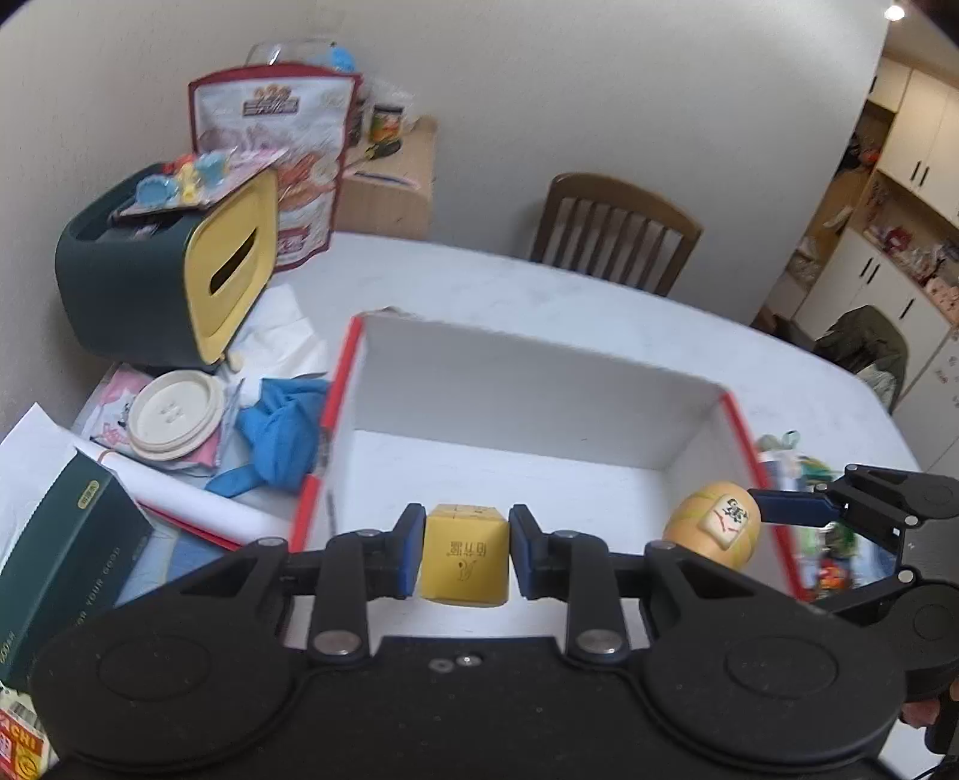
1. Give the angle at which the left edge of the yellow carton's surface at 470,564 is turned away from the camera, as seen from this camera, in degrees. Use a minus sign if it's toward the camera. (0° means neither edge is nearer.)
1
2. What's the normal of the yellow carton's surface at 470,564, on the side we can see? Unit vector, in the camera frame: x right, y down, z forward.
x=0.00, y=-0.24, z=-0.97
